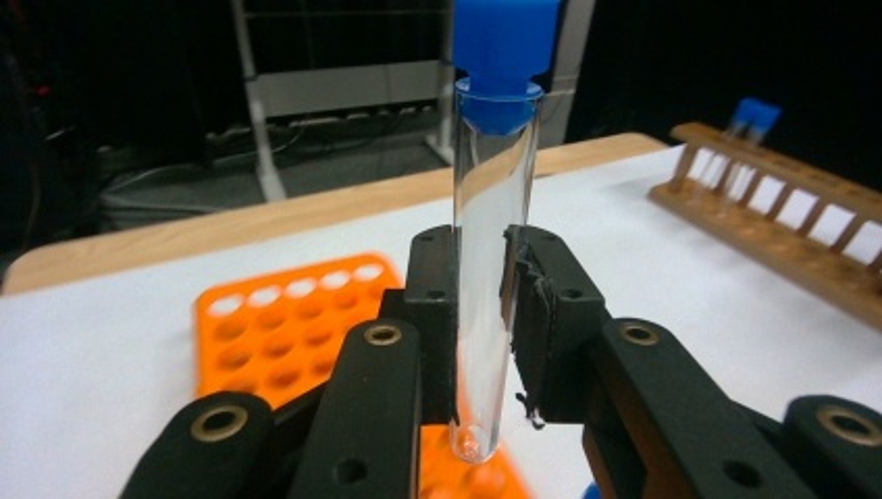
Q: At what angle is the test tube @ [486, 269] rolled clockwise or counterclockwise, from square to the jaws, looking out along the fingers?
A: 0°
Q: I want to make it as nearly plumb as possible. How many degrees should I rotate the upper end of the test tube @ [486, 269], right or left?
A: turn it right by 4°
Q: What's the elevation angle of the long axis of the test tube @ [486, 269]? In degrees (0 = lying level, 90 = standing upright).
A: 85°
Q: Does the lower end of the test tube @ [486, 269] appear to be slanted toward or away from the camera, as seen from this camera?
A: away from the camera
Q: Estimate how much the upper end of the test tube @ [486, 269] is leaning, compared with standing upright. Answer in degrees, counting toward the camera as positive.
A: -3
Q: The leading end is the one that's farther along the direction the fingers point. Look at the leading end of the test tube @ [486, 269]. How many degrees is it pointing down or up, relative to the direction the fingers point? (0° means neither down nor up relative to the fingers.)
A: down by 75°
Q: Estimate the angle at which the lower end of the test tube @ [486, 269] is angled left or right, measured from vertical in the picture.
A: left by 4°
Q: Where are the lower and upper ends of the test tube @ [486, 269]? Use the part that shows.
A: [474, 462] and [498, 81]
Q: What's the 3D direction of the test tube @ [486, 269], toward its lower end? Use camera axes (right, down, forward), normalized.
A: (0.00, 0.84, 0.54)
